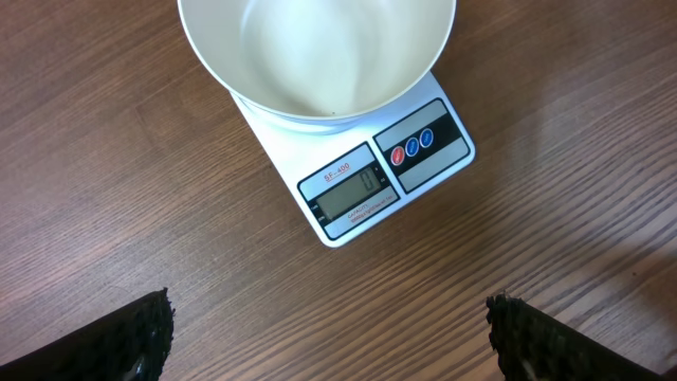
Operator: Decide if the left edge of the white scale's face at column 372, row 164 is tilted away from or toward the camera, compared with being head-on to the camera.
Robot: toward the camera
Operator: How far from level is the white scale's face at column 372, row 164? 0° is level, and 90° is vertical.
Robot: 6°
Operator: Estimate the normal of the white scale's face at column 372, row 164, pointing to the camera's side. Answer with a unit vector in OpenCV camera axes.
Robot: (0.10, 0.02, -0.99)
